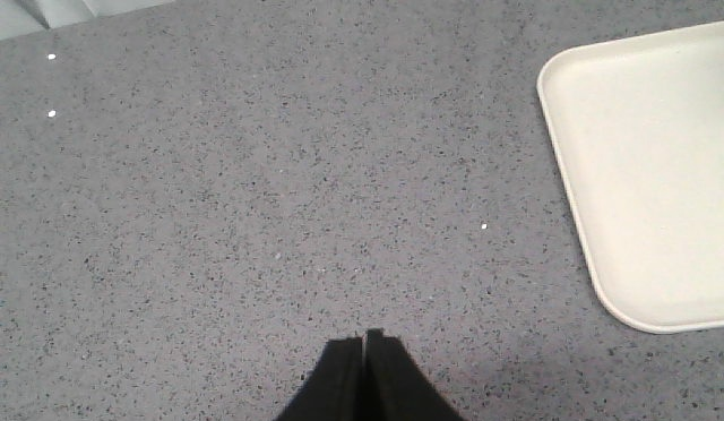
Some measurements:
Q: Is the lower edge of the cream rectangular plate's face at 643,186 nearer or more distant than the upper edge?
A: nearer
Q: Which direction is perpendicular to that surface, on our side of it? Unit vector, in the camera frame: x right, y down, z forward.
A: [-0.18, -0.52, -0.84]
